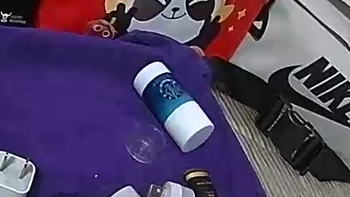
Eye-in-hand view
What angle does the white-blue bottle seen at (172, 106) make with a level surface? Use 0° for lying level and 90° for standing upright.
0 deg
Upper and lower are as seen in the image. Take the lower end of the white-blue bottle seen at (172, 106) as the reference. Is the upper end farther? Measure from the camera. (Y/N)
Y
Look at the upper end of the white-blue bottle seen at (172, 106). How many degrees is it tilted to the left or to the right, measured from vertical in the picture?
left by 38 deg
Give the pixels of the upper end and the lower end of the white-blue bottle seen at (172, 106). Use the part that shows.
(142, 68) and (201, 145)
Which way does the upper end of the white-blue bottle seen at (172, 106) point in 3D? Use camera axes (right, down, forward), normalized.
[-0.59, -0.71, 0.39]
